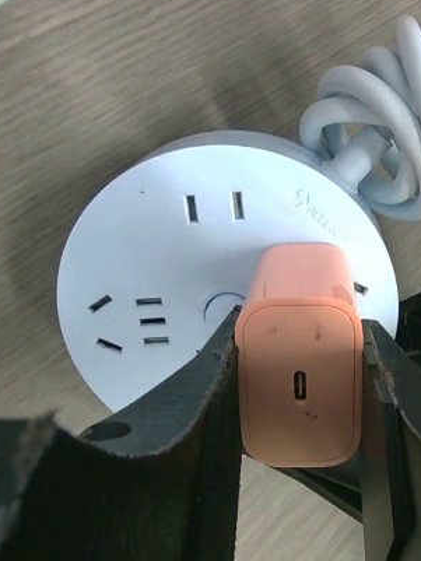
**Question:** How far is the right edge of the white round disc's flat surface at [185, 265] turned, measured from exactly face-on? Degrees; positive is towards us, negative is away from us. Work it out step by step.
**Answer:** Normal (right, down, forward): [-0.12, 0.33, -0.94]
Result: 10

